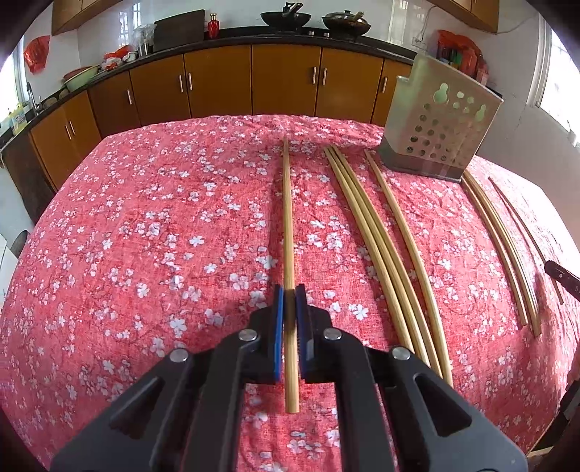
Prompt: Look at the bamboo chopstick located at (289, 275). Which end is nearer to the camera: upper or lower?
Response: lower

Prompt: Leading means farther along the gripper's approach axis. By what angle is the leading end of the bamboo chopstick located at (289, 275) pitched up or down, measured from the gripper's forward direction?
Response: up by 34°

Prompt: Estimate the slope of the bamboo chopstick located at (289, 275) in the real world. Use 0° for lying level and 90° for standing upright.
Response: 3°

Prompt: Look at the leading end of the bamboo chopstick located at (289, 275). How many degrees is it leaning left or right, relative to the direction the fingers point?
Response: left by 1°

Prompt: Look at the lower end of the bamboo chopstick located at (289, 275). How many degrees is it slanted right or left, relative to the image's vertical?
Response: right by 1°

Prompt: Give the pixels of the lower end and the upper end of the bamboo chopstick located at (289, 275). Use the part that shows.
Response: (291, 413) and (286, 137)

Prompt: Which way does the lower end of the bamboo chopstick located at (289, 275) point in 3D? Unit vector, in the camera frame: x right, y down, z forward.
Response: (0.02, 0.75, -0.66)

